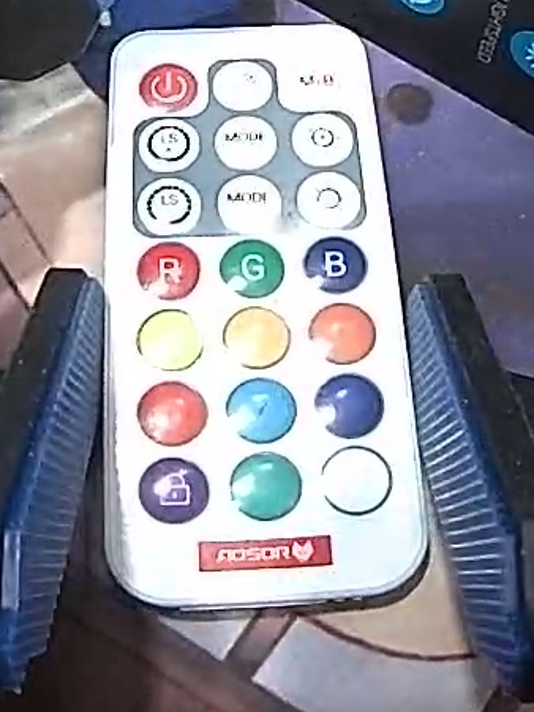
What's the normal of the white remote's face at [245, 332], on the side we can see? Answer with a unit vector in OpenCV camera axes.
x=0.00, y=-0.29, z=-0.96

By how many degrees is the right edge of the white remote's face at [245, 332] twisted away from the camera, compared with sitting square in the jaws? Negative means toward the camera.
-1

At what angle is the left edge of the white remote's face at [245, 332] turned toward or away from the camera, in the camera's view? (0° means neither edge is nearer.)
Away from the camera by 1 degree

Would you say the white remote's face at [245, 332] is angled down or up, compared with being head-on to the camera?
Up

